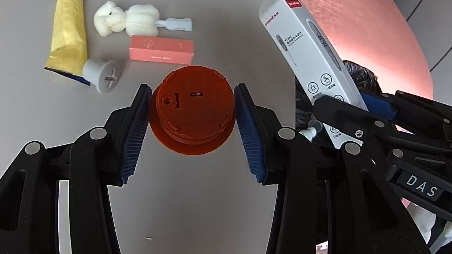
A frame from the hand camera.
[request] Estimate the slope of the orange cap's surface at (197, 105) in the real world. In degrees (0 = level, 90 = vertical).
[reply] 11°
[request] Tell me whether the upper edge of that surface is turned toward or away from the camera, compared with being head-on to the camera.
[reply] away
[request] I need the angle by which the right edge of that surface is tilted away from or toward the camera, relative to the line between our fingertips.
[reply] 6° away
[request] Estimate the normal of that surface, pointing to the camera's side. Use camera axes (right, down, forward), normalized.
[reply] x=0.24, y=-0.19, z=-0.95
